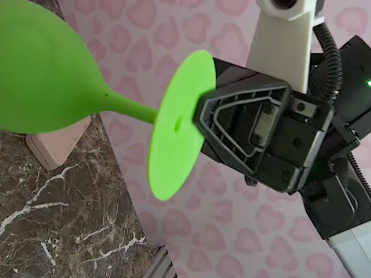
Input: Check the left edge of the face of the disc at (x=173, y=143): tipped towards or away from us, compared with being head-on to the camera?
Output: Towards us.
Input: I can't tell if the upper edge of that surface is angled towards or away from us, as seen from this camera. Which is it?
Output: Towards us.
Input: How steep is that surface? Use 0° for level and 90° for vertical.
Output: 34 degrees.
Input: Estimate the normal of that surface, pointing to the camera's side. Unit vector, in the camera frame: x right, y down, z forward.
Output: [0.91, 0.23, -0.34]
